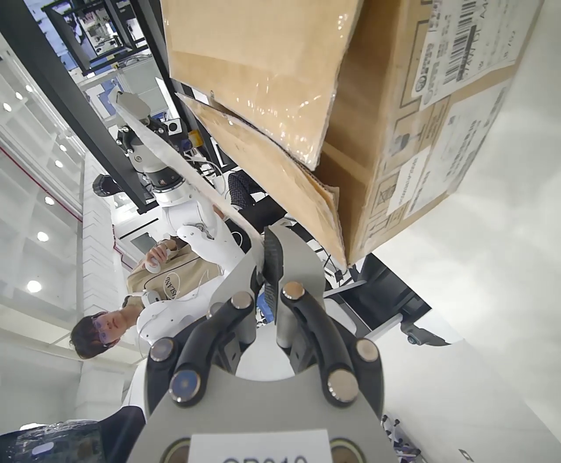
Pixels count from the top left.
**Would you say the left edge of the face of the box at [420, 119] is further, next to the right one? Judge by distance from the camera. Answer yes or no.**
no

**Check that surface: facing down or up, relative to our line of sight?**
down

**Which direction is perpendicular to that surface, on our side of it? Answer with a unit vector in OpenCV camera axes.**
(0.52, 0.62, -0.59)

